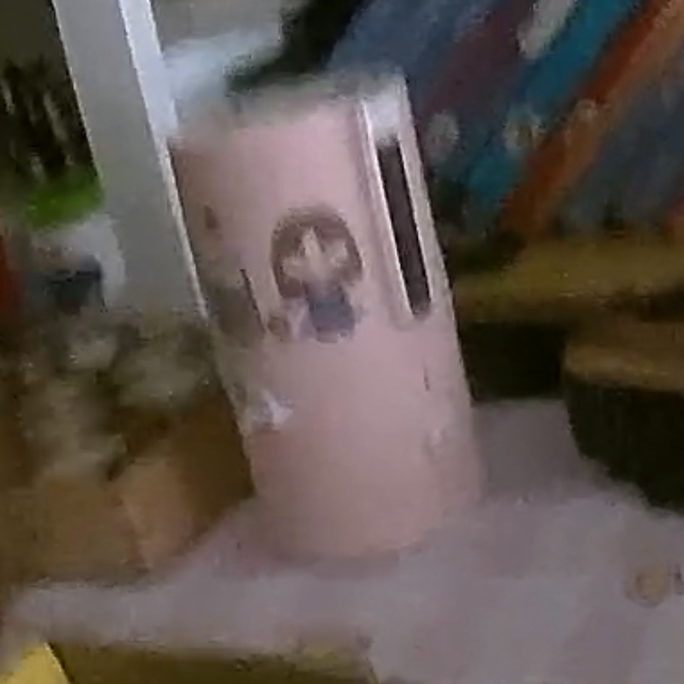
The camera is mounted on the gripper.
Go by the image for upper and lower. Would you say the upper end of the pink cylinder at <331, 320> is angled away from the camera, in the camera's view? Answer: No.
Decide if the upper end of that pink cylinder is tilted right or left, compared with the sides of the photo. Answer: Left.
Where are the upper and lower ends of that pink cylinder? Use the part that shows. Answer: <277, 88> and <393, 552>
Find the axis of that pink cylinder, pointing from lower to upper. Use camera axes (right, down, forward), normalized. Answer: x=-0.25, y=-0.92, z=-0.32
